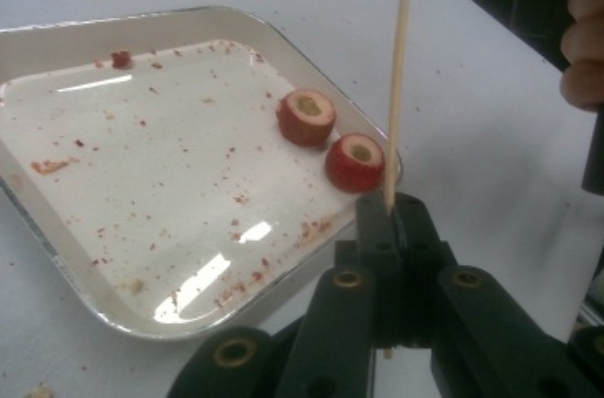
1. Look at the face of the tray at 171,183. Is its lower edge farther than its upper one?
No
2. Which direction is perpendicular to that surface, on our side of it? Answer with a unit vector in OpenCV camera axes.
(0.27, -0.54, -0.80)
